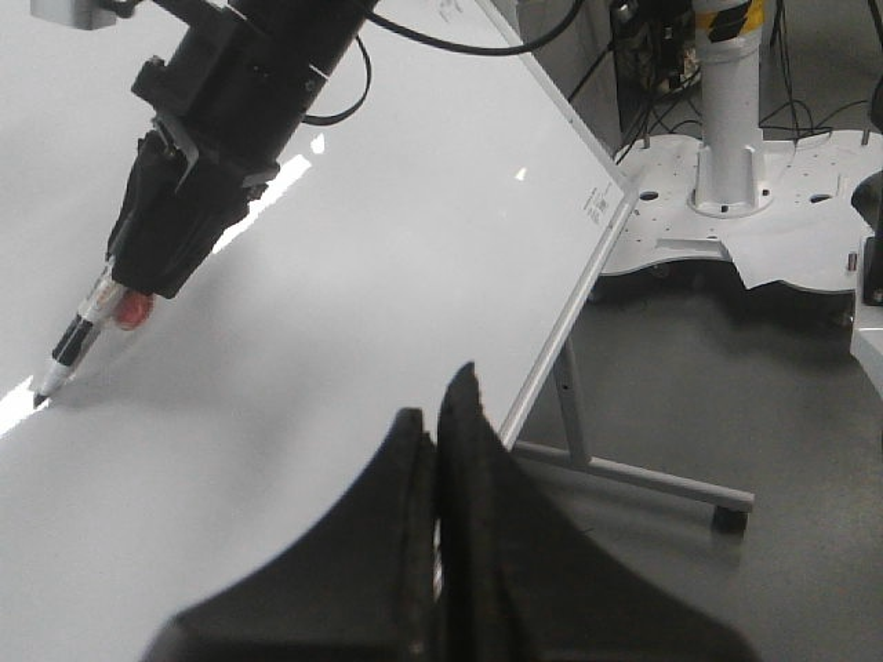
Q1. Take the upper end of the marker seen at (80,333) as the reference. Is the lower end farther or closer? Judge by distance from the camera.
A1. farther

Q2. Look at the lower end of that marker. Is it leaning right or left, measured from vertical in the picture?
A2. left

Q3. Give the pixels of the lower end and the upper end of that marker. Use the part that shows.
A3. (36,408) and (123,263)

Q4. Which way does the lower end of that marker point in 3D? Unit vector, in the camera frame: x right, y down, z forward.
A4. (-0.58, 0.76, 0.28)

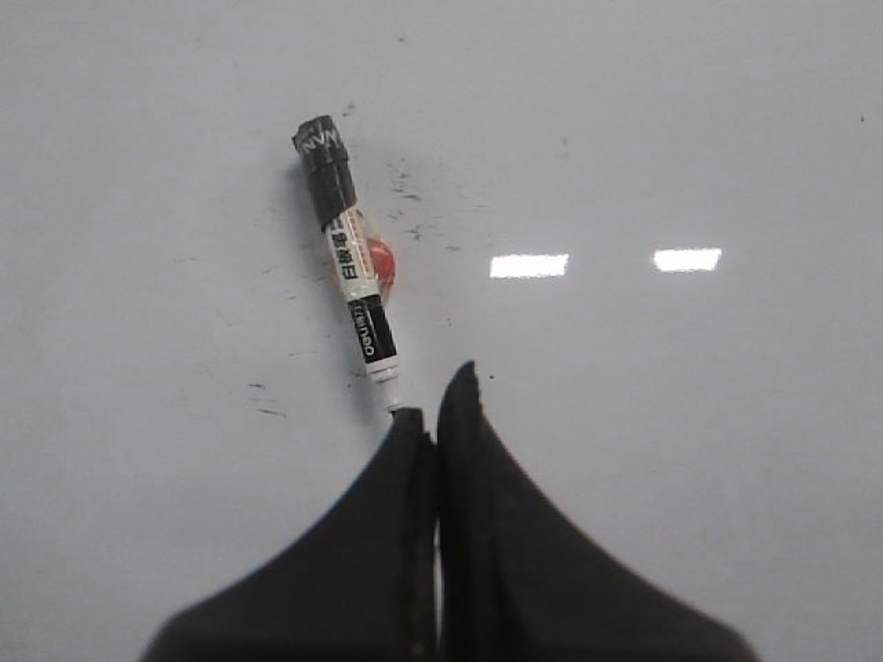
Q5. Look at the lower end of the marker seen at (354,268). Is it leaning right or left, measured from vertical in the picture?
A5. right

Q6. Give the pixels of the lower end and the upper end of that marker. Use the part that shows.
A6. (395,411) and (311,118)

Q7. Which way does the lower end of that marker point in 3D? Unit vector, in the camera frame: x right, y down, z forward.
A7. (0.28, 0.96, 0.02)

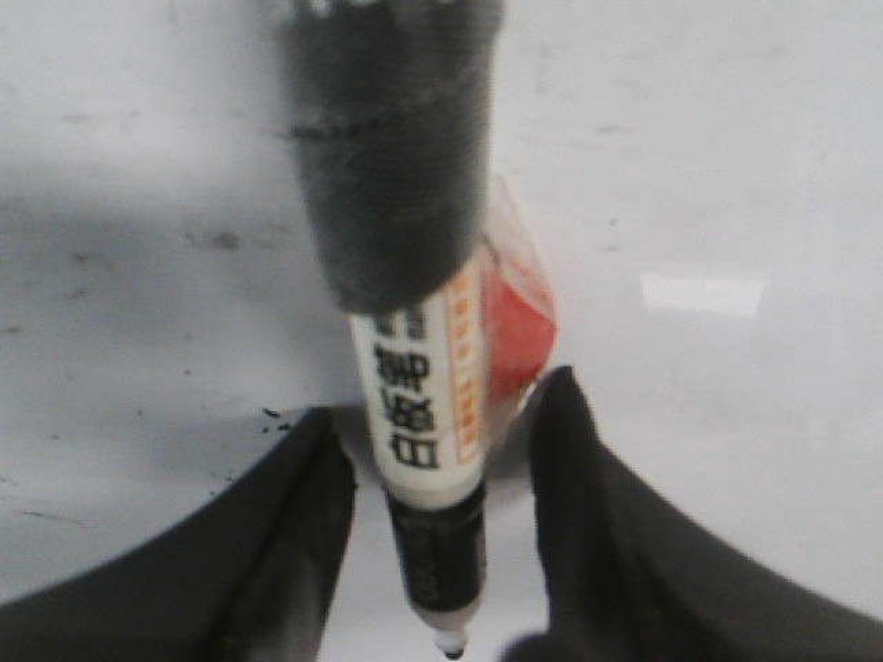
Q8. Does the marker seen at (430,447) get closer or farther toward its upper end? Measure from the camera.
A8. closer

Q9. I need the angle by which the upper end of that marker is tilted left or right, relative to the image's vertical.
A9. 4 degrees left

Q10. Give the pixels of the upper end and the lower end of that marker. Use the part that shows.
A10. (418,262) and (444,659)

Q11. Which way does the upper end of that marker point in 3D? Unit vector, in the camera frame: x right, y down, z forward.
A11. (-0.03, -0.78, -0.63)

